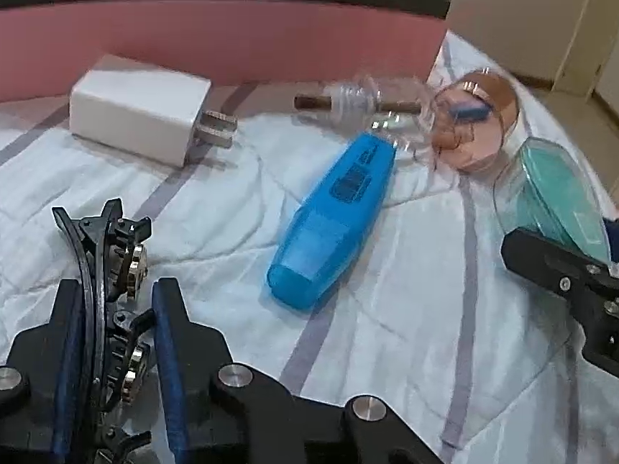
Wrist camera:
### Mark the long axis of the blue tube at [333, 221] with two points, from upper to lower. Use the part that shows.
[376, 135] and [283, 303]

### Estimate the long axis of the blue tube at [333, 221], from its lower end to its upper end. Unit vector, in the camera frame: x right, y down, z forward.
(0.37, -0.58, 0.73)

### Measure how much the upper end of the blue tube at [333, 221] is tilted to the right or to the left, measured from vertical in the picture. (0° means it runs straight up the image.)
Right by 29 degrees.

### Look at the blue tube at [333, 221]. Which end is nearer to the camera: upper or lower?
Lower.

